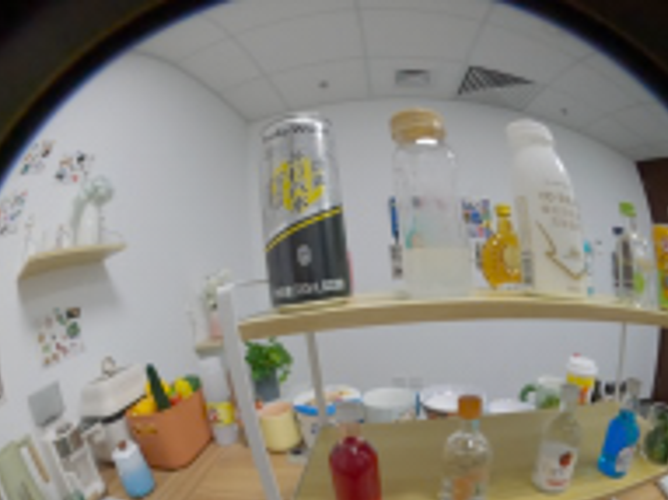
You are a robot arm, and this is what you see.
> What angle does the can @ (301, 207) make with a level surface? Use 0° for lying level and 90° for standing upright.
88 deg.
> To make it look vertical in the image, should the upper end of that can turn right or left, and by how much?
Turn it right by 7 deg.
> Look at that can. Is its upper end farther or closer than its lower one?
Farther.
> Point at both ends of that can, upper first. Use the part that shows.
(292, 115) and (315, 306)
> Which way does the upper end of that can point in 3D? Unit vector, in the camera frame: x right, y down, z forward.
x=-0.14, y=-0.98, z=0.12
